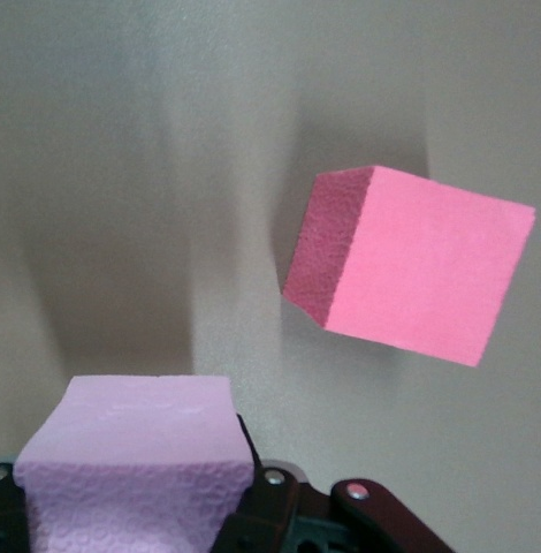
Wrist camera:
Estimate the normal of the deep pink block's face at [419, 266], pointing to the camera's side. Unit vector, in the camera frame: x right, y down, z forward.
(0.21, 0.16, -0.96)
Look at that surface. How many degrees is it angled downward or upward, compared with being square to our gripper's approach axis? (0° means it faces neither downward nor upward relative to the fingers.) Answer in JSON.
{"direction": "down", "degrees": 5}
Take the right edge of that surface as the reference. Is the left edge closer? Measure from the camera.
yes
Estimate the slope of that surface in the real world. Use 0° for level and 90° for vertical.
1°
